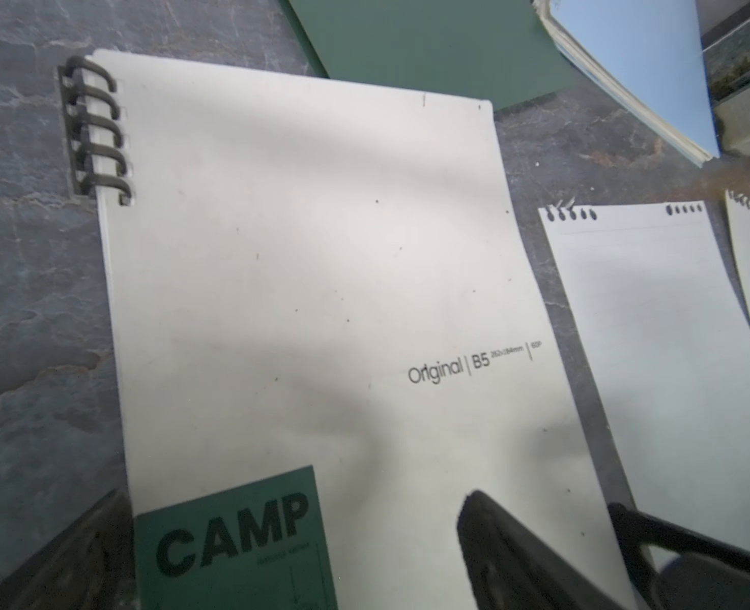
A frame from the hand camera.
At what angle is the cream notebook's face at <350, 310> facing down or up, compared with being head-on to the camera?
15 degrees up
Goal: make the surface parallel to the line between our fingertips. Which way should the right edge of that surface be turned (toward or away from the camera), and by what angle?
Turn it 19 degrees toward the camera
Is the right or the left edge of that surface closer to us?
Left
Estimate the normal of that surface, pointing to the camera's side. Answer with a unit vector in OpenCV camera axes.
[0.51, -0.24, -0.82]
